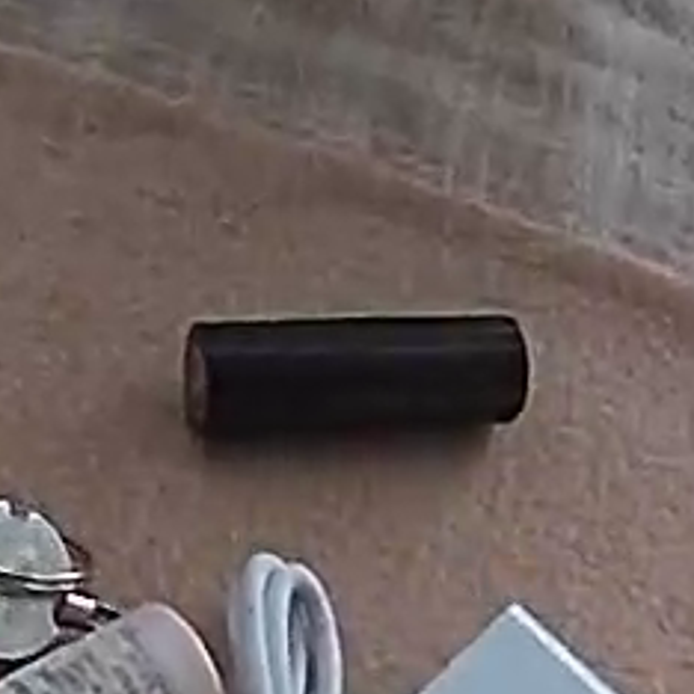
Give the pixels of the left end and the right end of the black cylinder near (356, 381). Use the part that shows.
(181, 388) and (530, 374)
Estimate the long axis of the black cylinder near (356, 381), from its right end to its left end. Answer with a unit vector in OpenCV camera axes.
x=-0.95, y=0.04, z=-0.32
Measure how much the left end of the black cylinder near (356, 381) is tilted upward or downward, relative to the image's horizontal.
Down by 2°.
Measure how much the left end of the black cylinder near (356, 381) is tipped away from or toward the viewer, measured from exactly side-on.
Toward by 19°.
